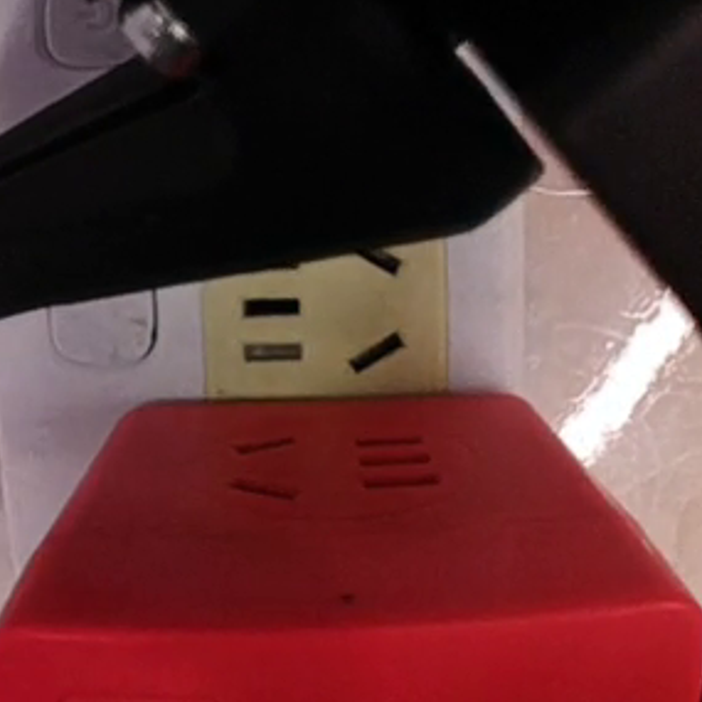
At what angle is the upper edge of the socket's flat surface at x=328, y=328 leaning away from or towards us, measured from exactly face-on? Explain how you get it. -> Normal (right, down, forward): [0.04, 0.18, -0.98]
Result: 9° towards.
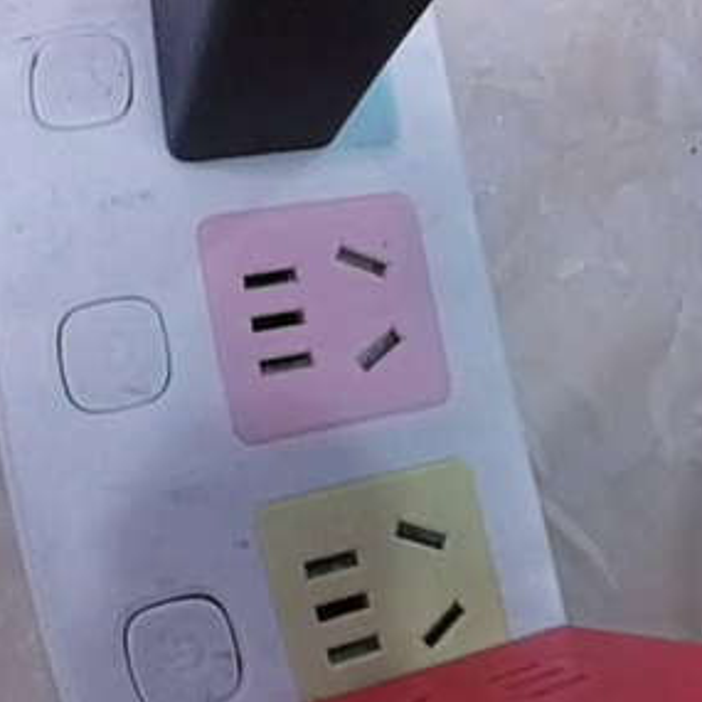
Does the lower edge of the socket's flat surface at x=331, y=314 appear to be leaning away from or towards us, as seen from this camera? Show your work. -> Normal (right, down, forward): [0.30, -0.18, -0.94]
Result: Towards.
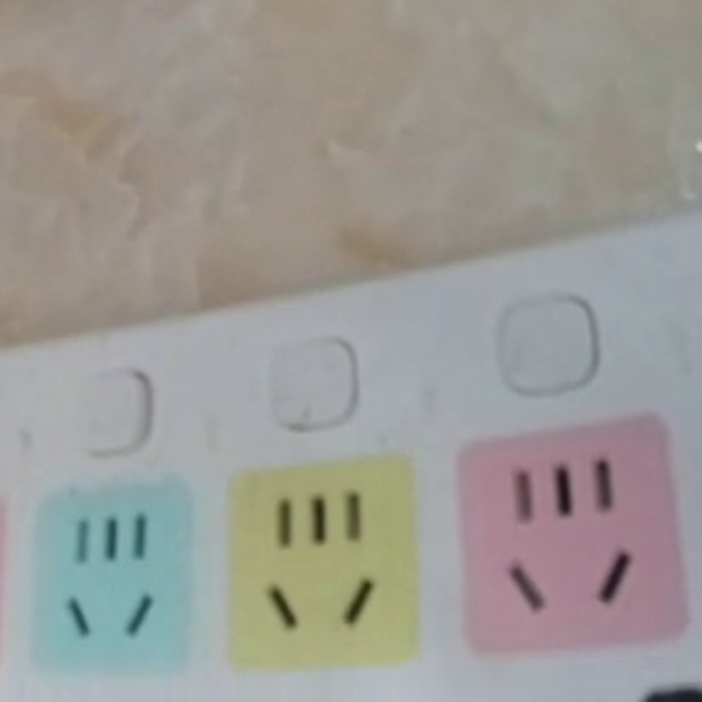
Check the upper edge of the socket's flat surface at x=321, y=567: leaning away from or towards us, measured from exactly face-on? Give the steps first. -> Normal (right, down, forward): [-0.41, -0.27, -0.87]
Result: Away.
